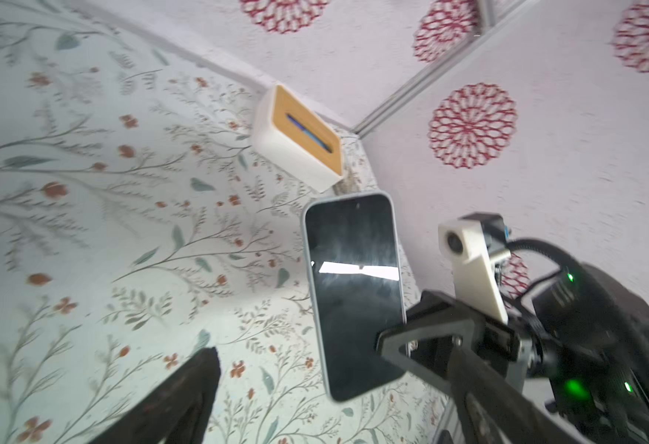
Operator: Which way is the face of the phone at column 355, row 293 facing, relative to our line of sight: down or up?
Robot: Down
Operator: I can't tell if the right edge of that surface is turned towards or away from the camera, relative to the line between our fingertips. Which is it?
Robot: Away
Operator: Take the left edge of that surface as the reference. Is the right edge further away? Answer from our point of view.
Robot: Yes
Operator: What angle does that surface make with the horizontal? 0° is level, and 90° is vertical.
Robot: 42°
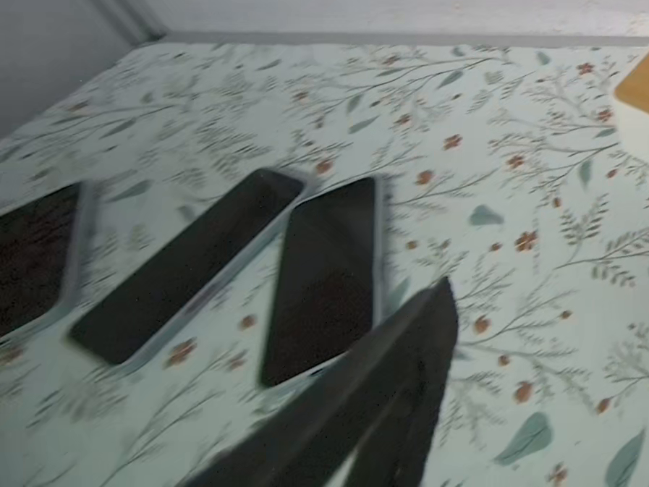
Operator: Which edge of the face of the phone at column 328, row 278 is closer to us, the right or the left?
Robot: Right
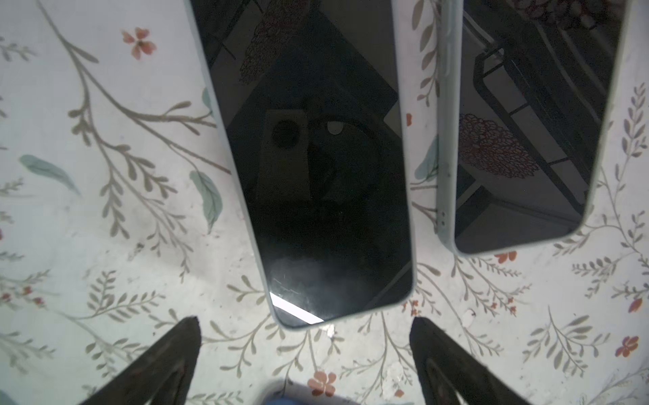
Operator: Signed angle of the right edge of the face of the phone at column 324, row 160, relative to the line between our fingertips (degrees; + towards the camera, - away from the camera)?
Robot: -4
